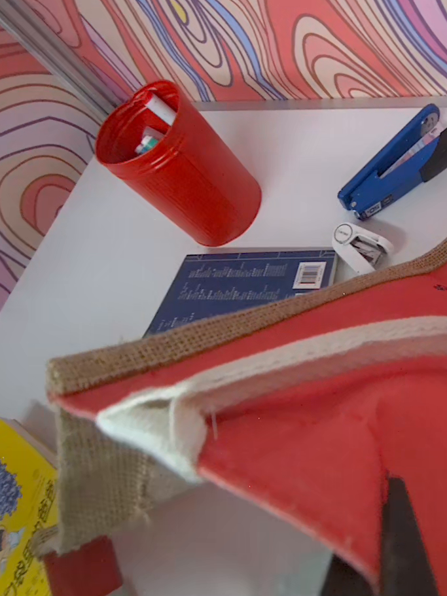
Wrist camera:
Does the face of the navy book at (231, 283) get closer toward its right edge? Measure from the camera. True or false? True
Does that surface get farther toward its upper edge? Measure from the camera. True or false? True
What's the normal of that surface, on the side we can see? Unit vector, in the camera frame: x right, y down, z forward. x=-0.42, y=-0.58, z=-0.70
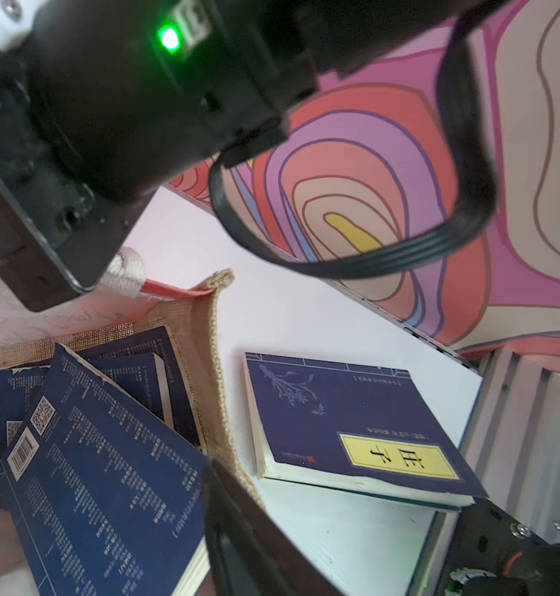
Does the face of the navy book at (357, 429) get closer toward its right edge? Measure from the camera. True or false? False
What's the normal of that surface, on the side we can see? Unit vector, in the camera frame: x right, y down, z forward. x=0.34, y=-0.73, z=-0.59
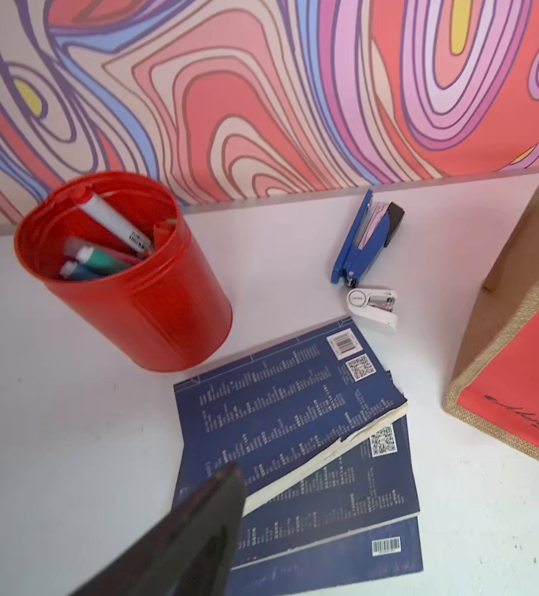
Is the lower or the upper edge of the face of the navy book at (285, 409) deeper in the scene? The upper edge
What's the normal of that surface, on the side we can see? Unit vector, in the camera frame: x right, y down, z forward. x=-0.13, y=-0.71, z=-0.69
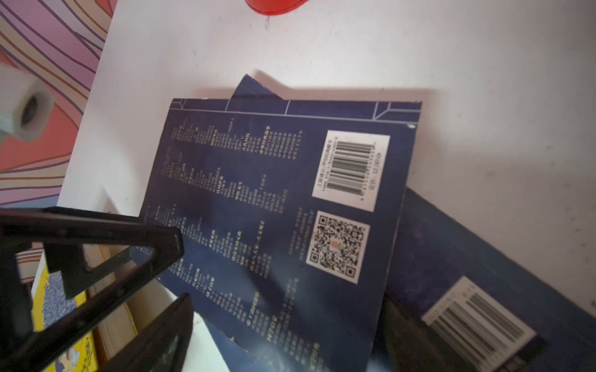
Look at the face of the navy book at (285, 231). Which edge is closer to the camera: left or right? The right edge
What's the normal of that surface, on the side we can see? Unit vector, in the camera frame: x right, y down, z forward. x=-0.41, y=-0.14, z=-0.90
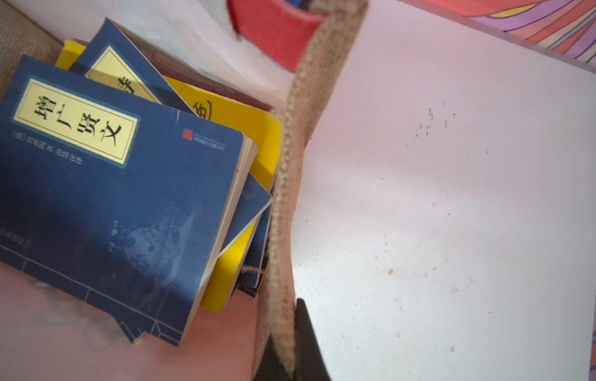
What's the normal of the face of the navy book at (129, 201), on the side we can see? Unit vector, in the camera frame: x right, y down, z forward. x=-0.07, y=-0.01, z=-1.00
